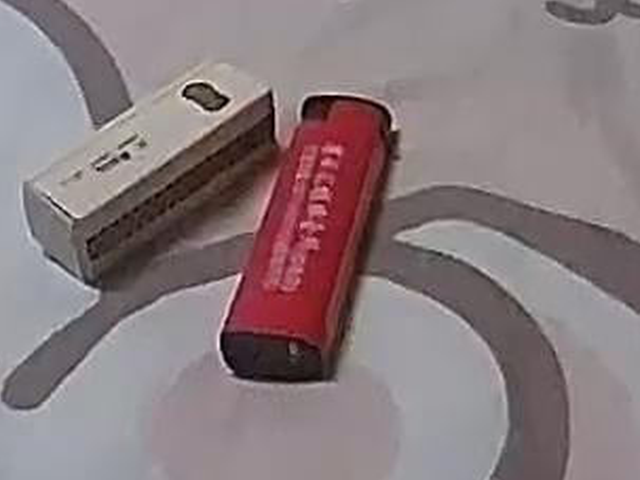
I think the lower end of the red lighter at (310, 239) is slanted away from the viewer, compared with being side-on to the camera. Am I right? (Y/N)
N

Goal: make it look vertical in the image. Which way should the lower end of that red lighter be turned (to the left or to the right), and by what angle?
turn it 17 degrees to the right

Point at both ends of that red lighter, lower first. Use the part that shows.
(265, 384) and (352, 94)

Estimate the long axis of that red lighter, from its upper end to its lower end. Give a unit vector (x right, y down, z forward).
(-0.19, 0.63, -0.75)

